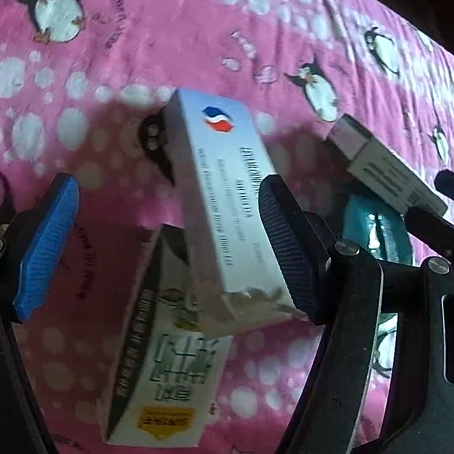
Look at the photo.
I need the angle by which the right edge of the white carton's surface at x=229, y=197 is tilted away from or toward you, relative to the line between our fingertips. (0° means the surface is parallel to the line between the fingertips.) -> 19 deg away
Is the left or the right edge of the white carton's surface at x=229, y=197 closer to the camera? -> left
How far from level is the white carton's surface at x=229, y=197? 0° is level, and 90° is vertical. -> 27 deg
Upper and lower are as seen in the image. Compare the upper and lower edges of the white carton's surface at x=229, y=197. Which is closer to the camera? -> lower
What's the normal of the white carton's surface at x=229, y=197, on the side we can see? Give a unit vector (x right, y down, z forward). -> [0.46, -0.41, -0.78]
